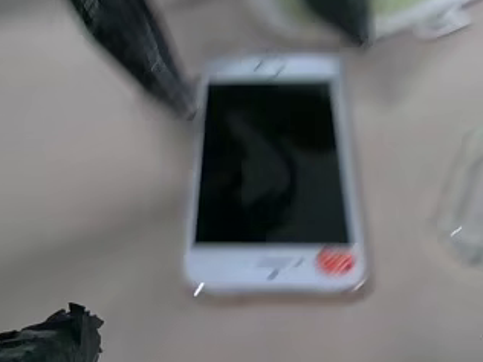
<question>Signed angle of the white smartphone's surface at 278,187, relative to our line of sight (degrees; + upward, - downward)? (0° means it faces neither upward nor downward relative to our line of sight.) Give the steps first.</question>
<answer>Normal (right, down, forward): x=-0.01, y=-0.72, z=-0.70
Result: 45</answer>
